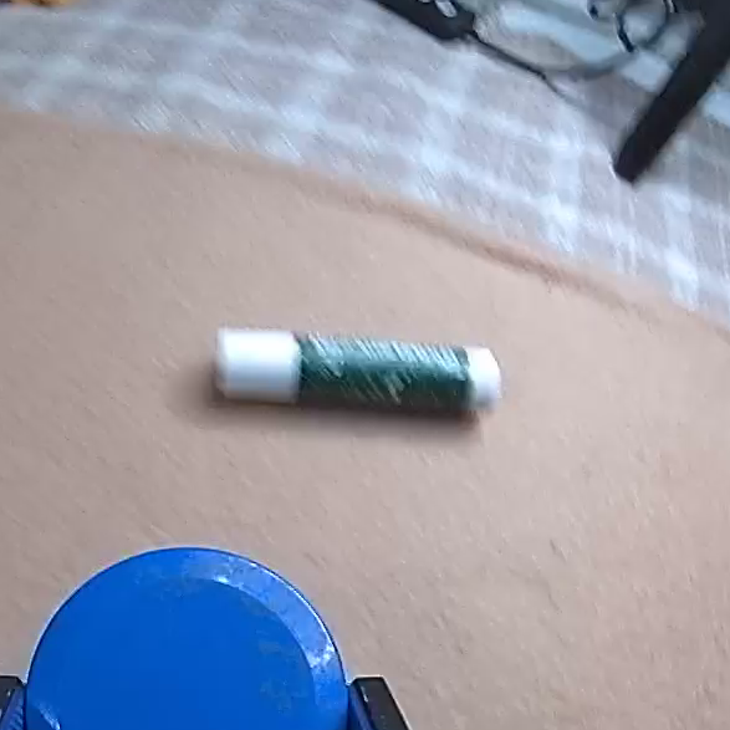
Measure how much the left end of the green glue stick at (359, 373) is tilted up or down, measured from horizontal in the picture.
4 degrees up.
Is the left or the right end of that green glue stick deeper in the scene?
The right end.
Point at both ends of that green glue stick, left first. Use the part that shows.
(216, 363) and (501, 385)
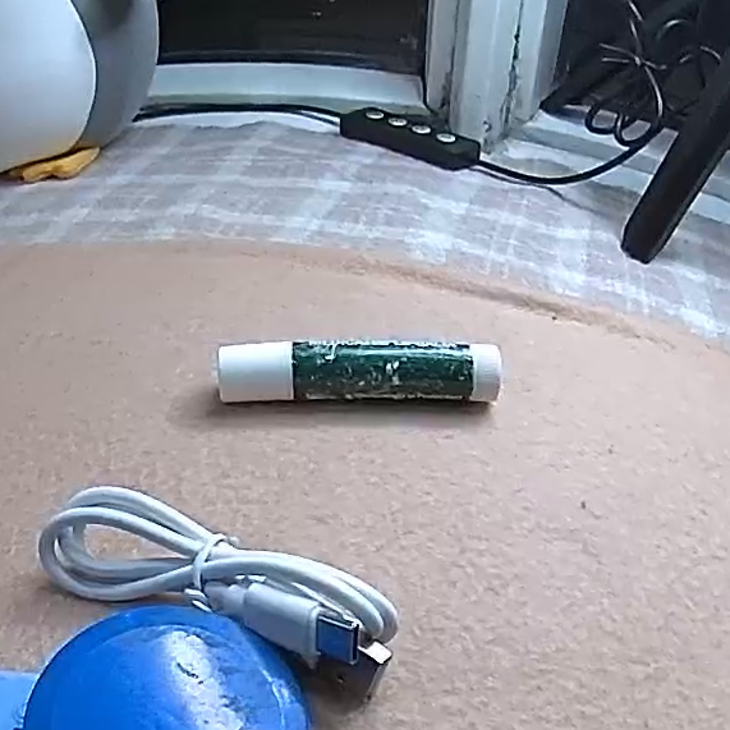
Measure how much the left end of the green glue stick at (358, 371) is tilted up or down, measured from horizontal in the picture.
1 degree down.
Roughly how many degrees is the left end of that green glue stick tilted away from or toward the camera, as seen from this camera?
4 degrees toward the camera.
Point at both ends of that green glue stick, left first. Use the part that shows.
(217, 378) and (500, 373)
